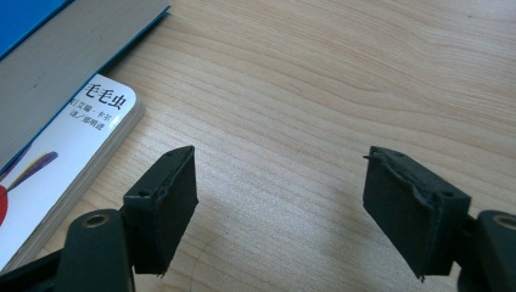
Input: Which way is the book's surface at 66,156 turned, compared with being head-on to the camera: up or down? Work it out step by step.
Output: Normal (right, down, forward): x=0.01, y=-0.43, z=-0.90
Result: Up.
